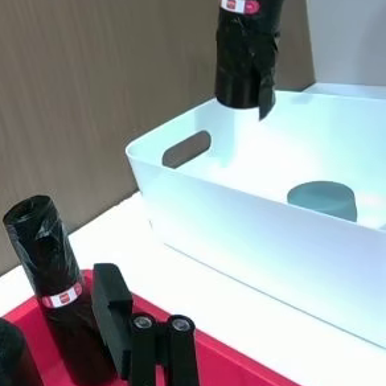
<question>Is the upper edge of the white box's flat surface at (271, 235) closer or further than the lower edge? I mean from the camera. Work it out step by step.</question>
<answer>Normal (right, down, forward): (-0.64, 0.54, -0.54)
Result: closer</answer>
